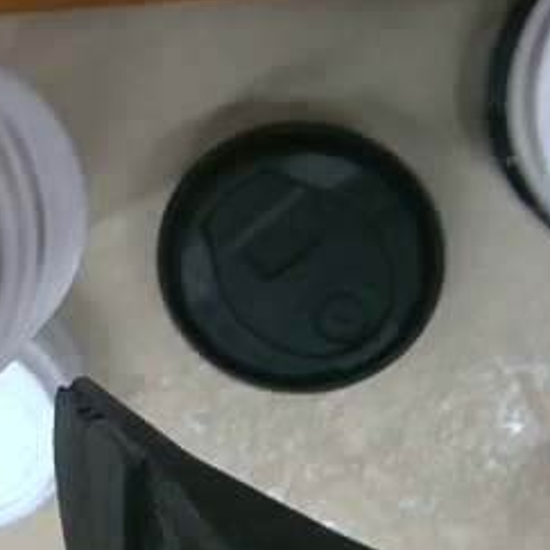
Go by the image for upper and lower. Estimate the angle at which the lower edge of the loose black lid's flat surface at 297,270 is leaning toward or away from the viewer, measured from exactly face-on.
6° away.
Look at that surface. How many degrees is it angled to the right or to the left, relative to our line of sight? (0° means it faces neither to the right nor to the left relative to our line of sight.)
6° right.
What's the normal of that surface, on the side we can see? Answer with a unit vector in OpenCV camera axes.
x=0.08, y=0.10, z=-0.99
